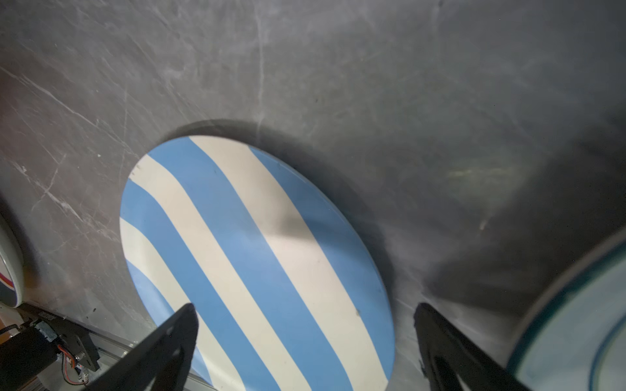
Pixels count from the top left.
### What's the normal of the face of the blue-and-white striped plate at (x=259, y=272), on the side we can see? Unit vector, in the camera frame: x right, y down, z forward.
(-0.33, 0.36, -0.88)

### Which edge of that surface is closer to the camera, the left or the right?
right

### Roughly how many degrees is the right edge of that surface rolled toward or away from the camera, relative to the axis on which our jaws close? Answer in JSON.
{"direction": "toward", "degrees": 20}

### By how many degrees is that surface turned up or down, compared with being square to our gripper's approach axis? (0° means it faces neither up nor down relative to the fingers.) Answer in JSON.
{"direction": "up", "degrees": 5}

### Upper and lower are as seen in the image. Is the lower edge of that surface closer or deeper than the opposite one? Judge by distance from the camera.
deeper

